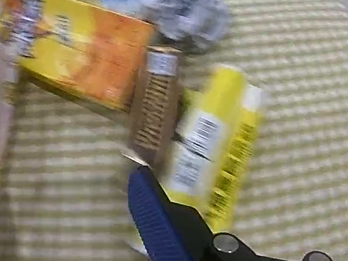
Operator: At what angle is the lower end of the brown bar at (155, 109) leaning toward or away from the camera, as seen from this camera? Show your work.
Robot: Ends: lower (144, 172); upper (162, 44)
Axis, upper to lower (right, down, forward): x=-0.12, y=0.95, z=-0.27
Result: 19° toward
